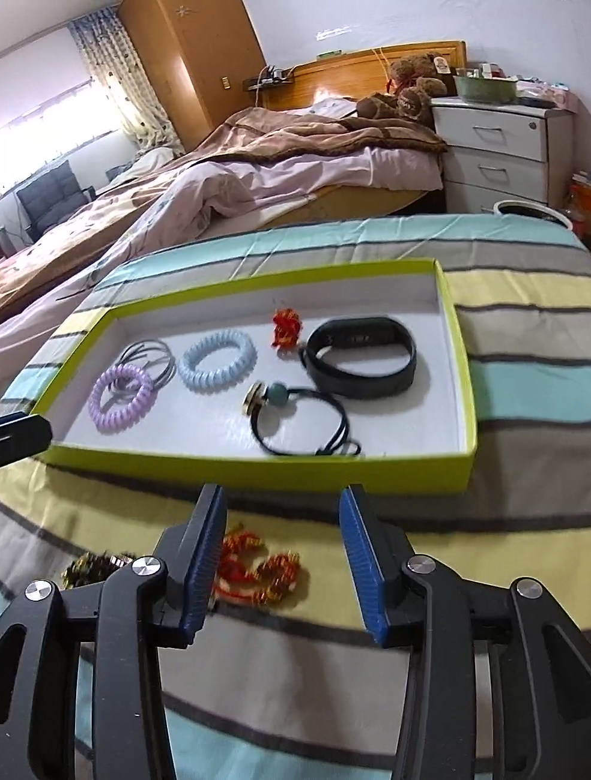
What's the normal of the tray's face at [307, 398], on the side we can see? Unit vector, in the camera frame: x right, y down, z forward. [-0.24, -0.66, -0.71]
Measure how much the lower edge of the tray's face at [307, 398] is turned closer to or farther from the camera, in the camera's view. 42 degrees closer
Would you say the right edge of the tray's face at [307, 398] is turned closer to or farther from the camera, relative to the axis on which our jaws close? closer
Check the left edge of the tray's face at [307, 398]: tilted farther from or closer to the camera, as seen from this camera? farther
